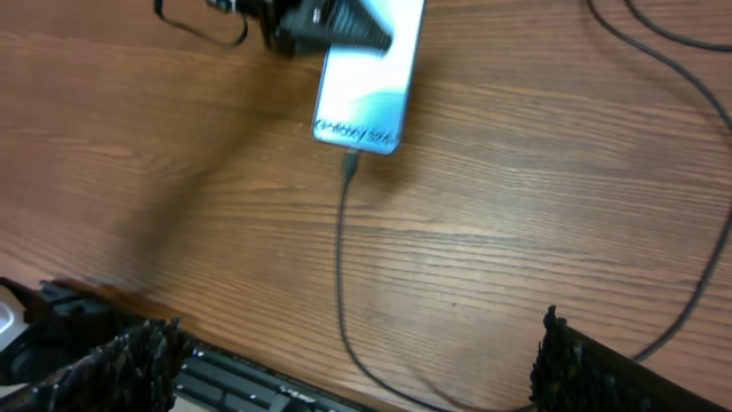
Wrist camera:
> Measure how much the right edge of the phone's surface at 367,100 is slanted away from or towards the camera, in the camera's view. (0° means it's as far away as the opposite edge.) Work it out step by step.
Normal (right, down, forward): (0.05, 0.13, -0.99)
Result: Away by 3°.
